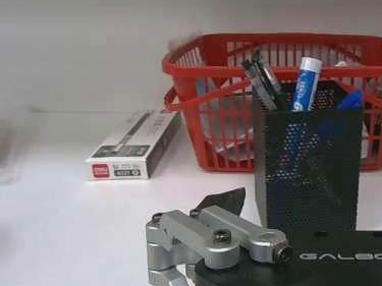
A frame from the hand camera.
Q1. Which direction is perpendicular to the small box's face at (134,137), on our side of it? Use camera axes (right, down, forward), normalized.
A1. [-0.09, -0.90, -0.42]

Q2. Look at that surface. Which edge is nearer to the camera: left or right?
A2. Right.

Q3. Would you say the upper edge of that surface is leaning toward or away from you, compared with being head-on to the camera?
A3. Away.

